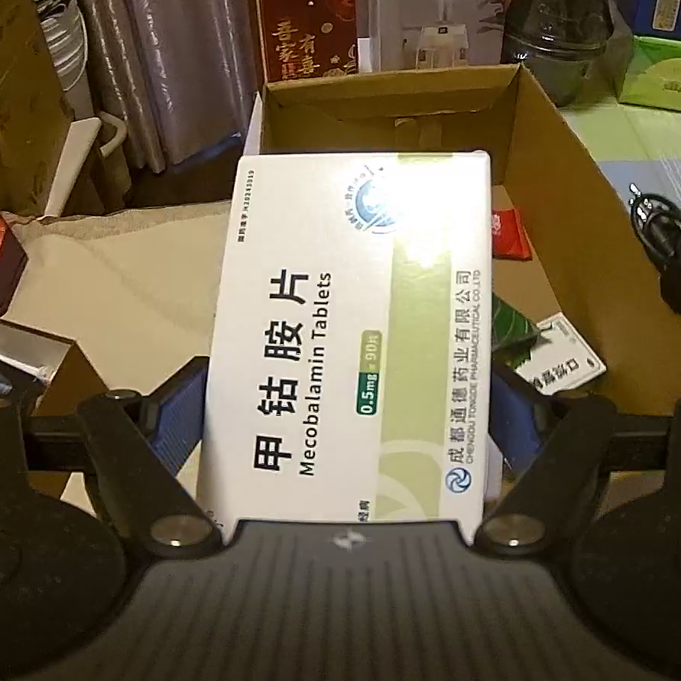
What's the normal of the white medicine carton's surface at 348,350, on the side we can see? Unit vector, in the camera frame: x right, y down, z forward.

[-0.12, -0.15, -0.98]

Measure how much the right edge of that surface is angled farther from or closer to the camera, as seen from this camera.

Closer to the camera by 6 degrees.

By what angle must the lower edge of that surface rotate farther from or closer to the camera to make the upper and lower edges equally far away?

Turn it farther from the camera by 8 degrees.

